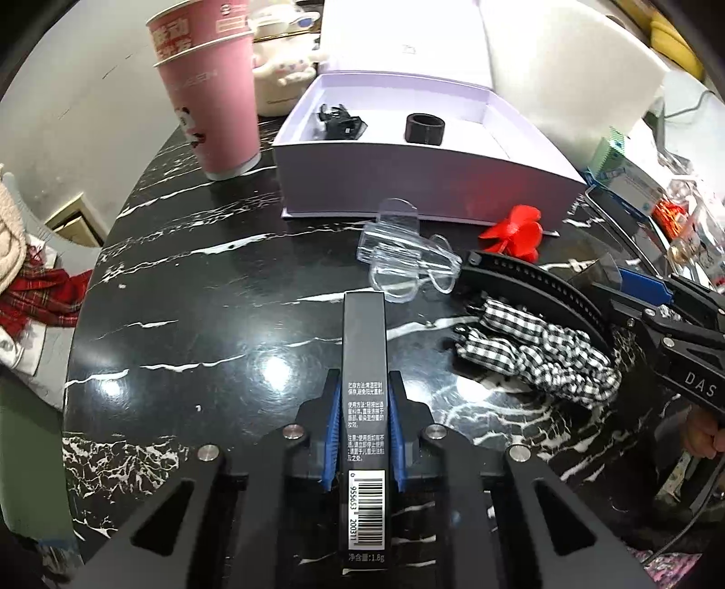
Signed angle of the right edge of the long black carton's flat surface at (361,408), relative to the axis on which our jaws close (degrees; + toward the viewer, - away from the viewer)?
3
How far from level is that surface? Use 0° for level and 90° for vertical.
3 degrees
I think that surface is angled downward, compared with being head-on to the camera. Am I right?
no
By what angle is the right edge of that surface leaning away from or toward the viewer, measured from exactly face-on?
toward by 2 degrees
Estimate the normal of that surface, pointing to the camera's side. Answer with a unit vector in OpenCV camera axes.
(-0.03, -0.55, -0.83)
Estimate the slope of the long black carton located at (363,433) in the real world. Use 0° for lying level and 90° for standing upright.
0 degrees
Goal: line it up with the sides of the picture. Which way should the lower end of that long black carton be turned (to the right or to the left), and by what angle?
0 degrees
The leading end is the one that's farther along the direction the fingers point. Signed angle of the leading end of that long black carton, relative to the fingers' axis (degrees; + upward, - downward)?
44
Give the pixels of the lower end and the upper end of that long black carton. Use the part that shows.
(364,572) and (363,291)
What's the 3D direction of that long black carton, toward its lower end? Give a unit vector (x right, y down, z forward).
(0.00, 0.84, -0.55)
